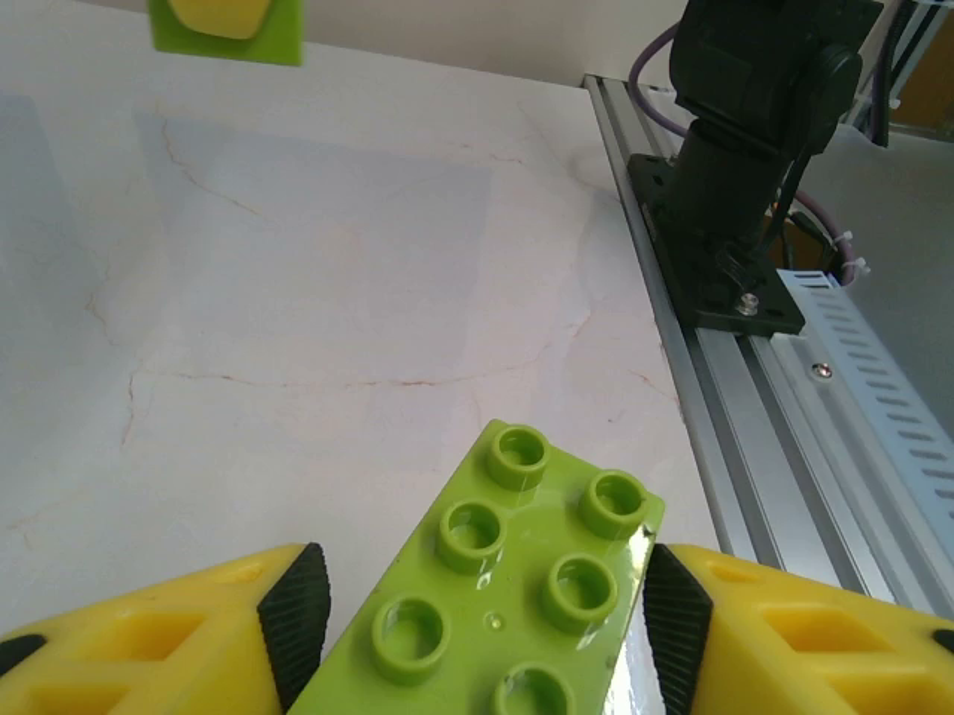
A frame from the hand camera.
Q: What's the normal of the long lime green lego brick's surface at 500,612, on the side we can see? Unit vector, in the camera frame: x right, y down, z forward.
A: (0.12, -0.71, -0.69)
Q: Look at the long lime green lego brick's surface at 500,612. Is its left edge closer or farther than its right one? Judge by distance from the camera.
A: closer
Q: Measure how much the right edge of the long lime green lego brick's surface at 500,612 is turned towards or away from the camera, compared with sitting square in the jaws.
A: away from the camera by 8 degrees
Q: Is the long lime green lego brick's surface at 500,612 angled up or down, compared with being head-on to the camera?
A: up
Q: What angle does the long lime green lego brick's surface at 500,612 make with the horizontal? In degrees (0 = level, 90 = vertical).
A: 2 degrees
